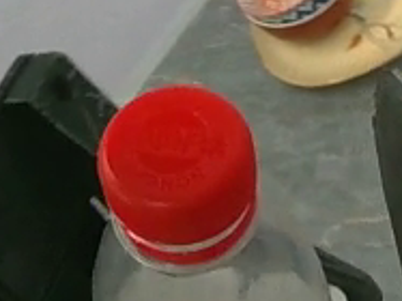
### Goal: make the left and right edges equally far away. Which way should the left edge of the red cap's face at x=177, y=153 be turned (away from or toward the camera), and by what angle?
Turn it toward the camera by 4 degrees.

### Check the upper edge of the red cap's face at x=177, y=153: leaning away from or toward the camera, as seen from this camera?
Away.

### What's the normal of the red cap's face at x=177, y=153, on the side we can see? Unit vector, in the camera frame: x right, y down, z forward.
x=-0.03, y=-0.55, z=-0.83

